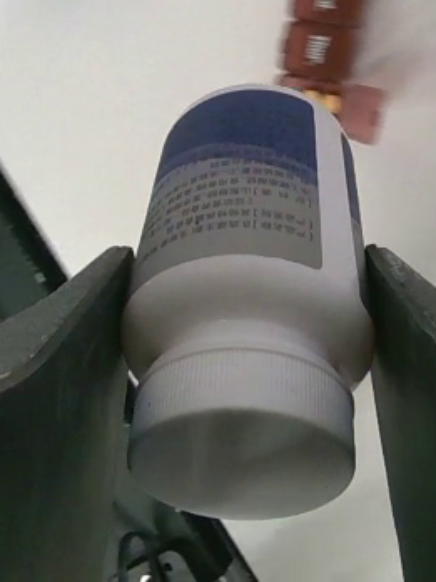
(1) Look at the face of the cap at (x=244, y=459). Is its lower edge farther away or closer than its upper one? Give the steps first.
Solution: Normal (right, down, forward): (-0.05, 0.73, -0.68)
Result: farther away
